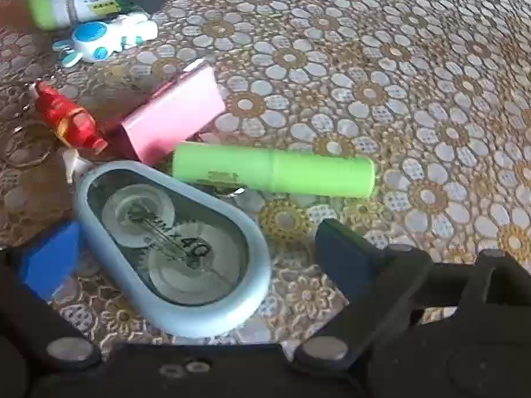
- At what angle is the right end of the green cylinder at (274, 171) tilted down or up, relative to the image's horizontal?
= Down by 6 degrees
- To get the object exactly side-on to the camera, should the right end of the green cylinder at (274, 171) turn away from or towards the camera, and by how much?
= Turn it towards the camera by 8 degrees
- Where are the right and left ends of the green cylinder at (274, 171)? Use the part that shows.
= (375, 182) and (172, 159)
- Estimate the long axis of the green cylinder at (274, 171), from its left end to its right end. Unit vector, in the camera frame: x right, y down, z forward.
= x=0.99, y=0.11, z=0.12
